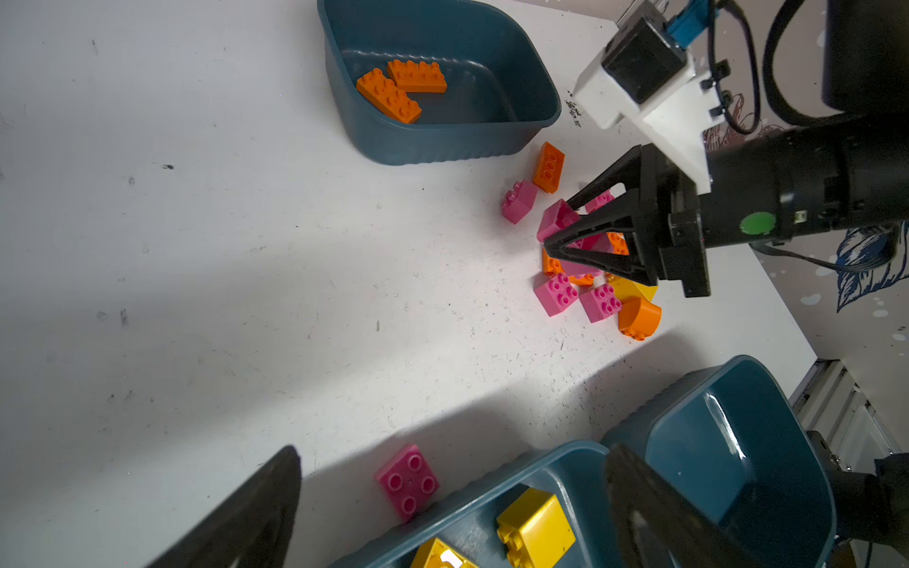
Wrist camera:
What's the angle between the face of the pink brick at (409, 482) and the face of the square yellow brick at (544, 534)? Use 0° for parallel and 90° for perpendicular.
3 degrees

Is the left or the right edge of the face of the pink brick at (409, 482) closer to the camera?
Left

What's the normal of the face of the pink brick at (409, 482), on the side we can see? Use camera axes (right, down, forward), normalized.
(0.43, -0.34, -0.84)

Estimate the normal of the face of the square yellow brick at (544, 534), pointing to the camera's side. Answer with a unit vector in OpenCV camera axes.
(0.40, -0.31, -0.86)

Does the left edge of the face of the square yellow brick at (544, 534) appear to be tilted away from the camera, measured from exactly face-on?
No

